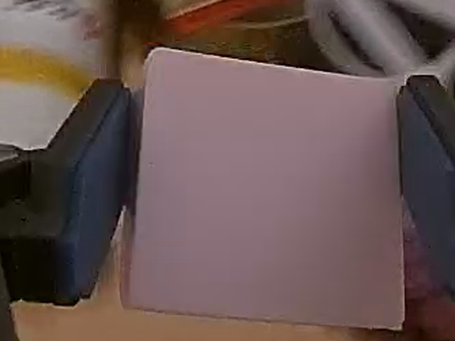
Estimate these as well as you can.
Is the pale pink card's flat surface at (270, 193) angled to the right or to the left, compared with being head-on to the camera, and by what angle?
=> Right by 7 degrees
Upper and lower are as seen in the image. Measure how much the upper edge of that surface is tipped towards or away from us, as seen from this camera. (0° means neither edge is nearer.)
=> Away by 12 degrees
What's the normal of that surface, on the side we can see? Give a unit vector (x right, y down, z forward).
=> [0.08, -0.22, -0.97]
